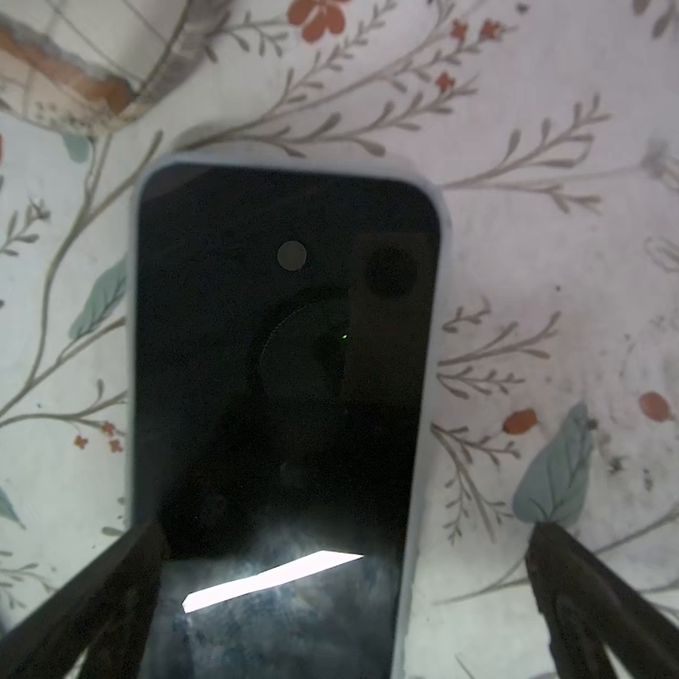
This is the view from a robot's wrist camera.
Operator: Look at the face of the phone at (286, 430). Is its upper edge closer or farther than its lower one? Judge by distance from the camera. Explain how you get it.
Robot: Normal (right, down, forward): [-0.08, 0.17, -0.98]
Result: Closer.
